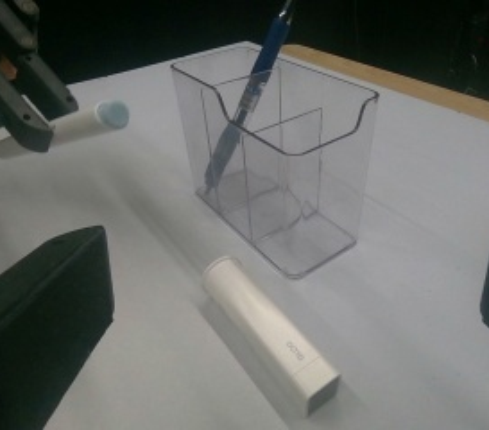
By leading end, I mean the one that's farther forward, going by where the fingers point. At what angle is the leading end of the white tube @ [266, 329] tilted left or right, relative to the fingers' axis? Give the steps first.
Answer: Ends: upper [212, 264]; lower [326, 400]
Axis, lower to upper (right, down, forward): x=-0.56, y=-0.52, z=0.64
Fingers: x=0.01, y=-0.31, z=0.95
Result: 37 degrees left.
